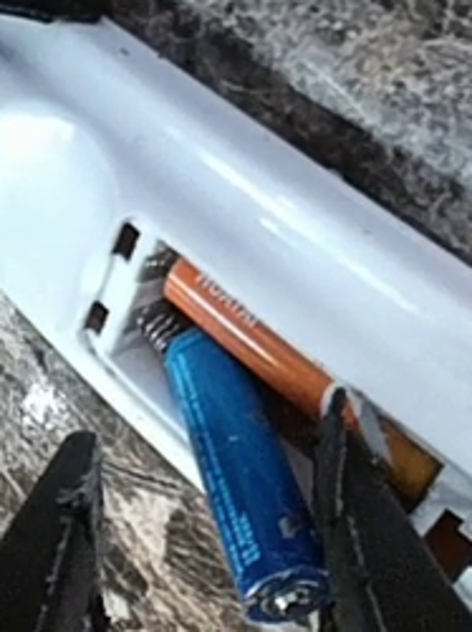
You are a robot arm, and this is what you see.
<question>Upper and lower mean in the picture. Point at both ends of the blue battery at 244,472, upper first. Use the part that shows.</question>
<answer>189,323 and 302,619</answer>
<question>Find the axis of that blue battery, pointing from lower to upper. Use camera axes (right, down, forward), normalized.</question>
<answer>x=-0.28, y=-0.67, z=0.68</answer>
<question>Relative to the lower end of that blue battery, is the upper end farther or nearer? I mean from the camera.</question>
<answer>Farther.</answer>
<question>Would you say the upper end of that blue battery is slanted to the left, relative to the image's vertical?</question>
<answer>Yes.</answer>
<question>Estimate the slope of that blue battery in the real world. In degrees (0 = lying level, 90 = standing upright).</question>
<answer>32°.</answer>
